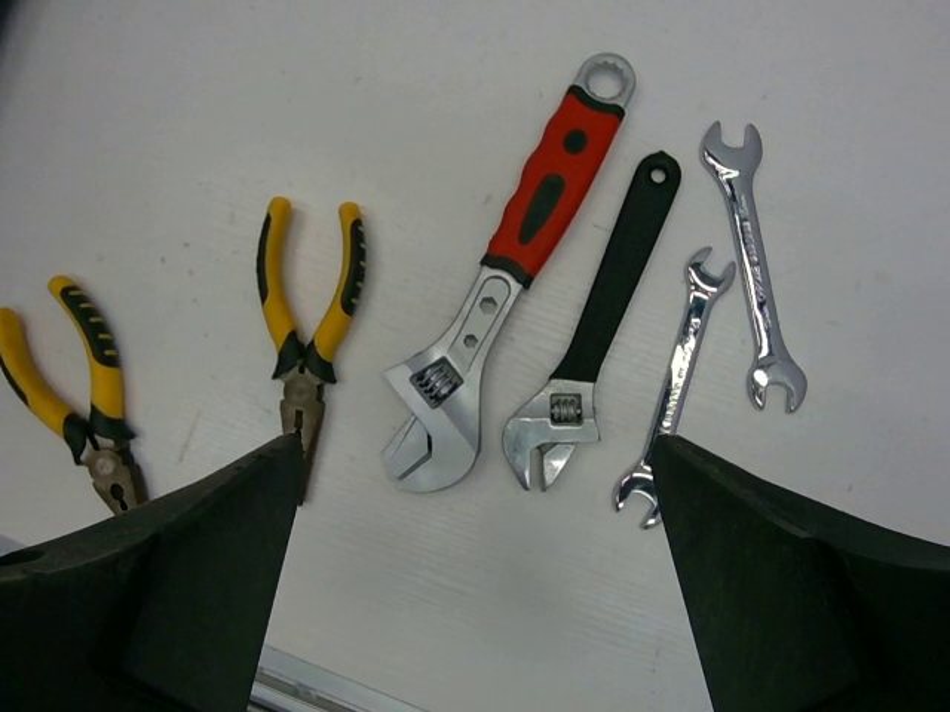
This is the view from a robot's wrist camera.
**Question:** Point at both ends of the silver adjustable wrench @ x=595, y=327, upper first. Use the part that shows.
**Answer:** x=667, y=154 and x=527, y=489

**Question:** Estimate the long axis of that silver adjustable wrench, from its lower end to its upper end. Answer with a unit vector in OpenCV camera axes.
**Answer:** [0.40, -0.92, 0.07]

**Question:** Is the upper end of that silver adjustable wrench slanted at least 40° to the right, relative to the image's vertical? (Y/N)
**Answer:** N

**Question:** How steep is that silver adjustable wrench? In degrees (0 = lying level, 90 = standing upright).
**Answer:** 2°

